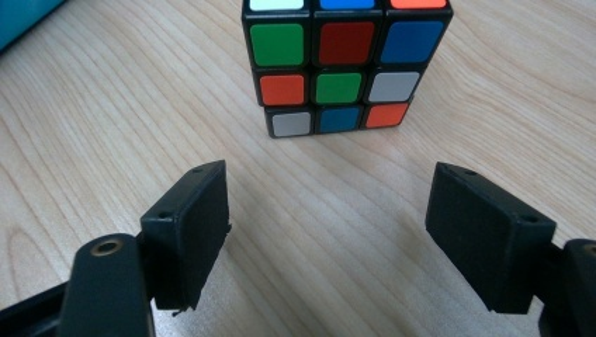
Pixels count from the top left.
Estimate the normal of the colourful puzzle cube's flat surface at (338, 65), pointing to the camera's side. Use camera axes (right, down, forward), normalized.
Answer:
[0.04, 0.88, -0.48]
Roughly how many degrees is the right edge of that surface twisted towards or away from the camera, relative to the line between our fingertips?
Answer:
away from the camera by 2°
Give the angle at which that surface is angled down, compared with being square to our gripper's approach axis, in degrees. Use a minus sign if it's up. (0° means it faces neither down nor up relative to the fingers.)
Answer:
44
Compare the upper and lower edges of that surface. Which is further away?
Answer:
the lower edge
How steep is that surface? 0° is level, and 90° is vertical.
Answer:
88°
